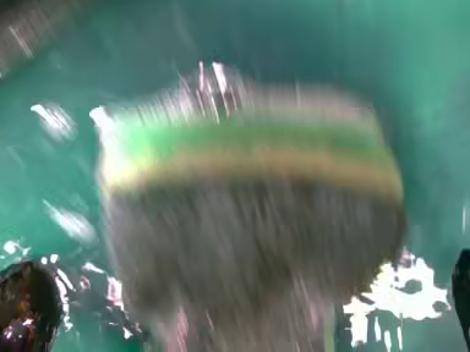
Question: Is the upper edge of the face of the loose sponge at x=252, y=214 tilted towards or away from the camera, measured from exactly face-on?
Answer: towards the camera

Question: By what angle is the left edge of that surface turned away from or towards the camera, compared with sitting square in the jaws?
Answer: 6° towards the camera

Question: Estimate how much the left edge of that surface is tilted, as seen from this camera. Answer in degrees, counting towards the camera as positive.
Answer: 6

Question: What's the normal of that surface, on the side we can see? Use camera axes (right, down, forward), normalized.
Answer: (0.05, 0.44, -0.90)

